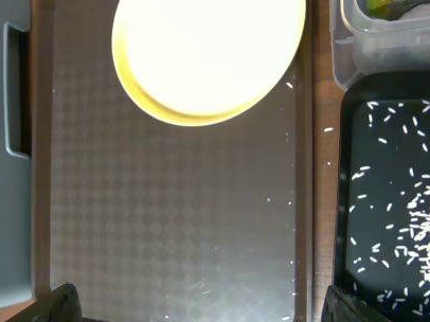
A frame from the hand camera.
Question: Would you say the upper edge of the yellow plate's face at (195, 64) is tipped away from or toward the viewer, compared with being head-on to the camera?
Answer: Away.

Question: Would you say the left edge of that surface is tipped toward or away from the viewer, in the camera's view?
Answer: Away.

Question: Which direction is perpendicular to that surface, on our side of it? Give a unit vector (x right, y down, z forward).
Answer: x=-0.32, y=-0.09, z=-0.94

